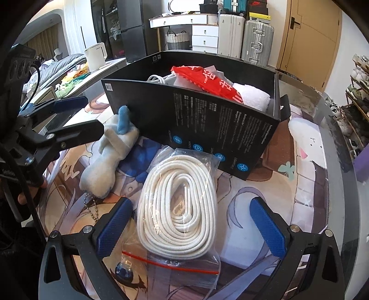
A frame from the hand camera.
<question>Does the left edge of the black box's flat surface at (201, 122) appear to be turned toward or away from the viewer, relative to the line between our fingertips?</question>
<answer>Away from the viewer.</answer>
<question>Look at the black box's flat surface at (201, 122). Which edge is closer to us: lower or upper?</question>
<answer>The upper edge.</answer>
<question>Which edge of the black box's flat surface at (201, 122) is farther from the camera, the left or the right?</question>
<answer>The left edge.</answer>
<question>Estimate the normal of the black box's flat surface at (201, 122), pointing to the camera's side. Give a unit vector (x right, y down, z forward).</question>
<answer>x=-0.50, y=0.68, z=-0.53</answer>
